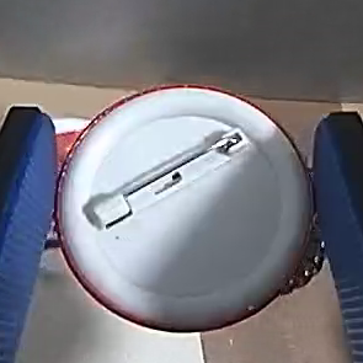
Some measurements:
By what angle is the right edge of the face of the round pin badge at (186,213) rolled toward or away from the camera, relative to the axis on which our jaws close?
3 deg toward
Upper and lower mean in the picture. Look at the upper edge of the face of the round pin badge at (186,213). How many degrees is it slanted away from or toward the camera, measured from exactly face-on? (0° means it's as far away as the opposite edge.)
17 deg away
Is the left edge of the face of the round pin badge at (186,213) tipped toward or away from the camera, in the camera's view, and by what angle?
2 deg away
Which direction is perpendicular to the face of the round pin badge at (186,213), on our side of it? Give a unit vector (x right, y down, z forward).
x=-0.04, y=-0.33, z=-0.94
